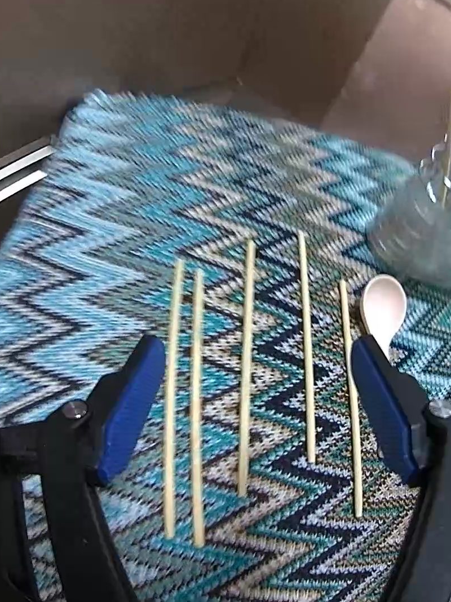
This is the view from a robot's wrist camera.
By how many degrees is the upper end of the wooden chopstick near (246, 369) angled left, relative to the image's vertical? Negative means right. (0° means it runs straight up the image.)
-2
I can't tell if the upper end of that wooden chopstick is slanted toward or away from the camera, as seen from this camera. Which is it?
away from the camera
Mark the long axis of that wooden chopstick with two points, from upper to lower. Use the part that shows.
(251, 239) and (242, 496)
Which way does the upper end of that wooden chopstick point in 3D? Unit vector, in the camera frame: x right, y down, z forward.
[0.07, -0.89, 0.46]
